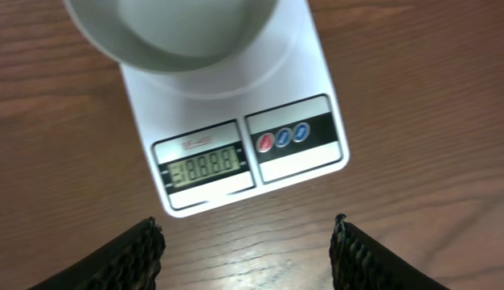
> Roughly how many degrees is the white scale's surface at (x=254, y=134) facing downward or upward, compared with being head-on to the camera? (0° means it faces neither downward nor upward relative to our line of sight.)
2 deg down
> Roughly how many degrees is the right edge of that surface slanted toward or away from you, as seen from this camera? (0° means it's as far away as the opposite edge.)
5 deg away
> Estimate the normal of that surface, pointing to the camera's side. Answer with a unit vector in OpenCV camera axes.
x=0.08, y=0.07, z=-0.99
